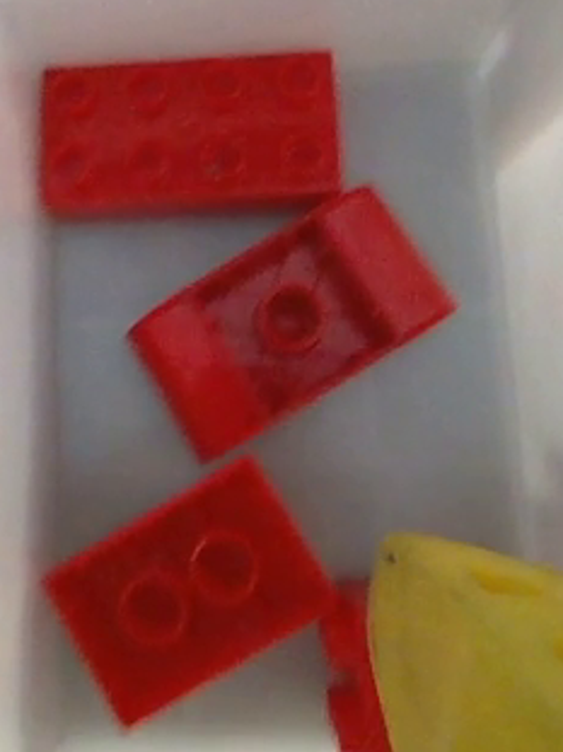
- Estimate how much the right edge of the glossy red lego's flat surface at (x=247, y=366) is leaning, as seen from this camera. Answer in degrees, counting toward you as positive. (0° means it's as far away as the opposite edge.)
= -3
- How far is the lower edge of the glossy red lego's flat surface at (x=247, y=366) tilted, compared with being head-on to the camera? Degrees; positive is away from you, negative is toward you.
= -1
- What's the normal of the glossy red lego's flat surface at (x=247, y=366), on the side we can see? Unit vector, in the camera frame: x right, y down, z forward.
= [0.09, -0.01, -1.00]
